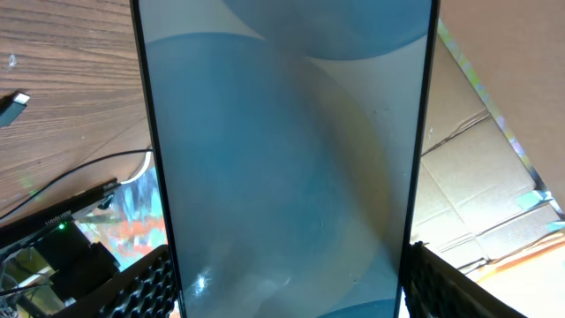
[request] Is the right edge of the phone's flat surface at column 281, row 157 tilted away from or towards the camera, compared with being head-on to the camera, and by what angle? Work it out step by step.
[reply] Normal (right, down, forward): [0.01, 0.30, -0.96]
Result: 0 degrees
